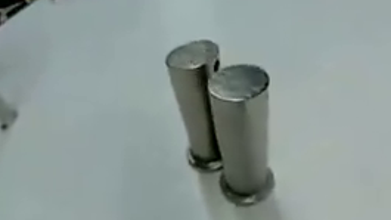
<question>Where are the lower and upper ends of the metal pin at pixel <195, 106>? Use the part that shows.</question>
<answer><206, 171> and <188, 42></answer>
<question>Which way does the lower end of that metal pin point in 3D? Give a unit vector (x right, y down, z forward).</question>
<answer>[0.13, 0.72, 0.69]</answer>
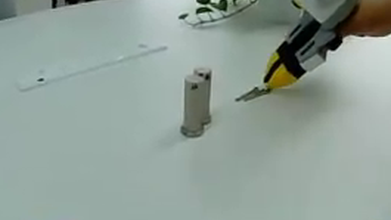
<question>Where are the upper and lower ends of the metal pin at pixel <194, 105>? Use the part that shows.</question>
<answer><196, 74> and <192, 136></answer>
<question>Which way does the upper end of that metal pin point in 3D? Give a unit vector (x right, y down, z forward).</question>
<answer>[0.07, -0.89, -0.45]</answer>
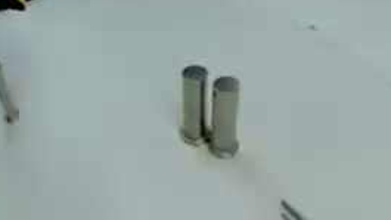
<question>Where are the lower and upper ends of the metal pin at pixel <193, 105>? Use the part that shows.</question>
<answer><193, 145> and <194, 65></answer>
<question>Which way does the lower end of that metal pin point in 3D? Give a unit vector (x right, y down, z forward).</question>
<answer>[-0.01, 0.75, 0.66]</answer>
